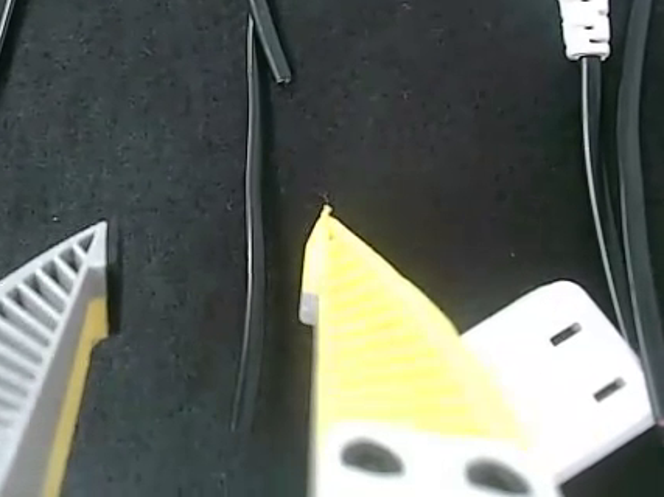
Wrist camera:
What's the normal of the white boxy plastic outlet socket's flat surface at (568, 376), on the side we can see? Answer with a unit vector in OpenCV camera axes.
x=0.07, y=-0.22, z=-0.97
